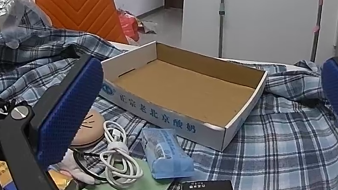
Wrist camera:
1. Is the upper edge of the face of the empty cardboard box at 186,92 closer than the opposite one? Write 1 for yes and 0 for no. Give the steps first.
Normal (right, down, forward): [0.03, -0.84, -0.54]
Result: 0
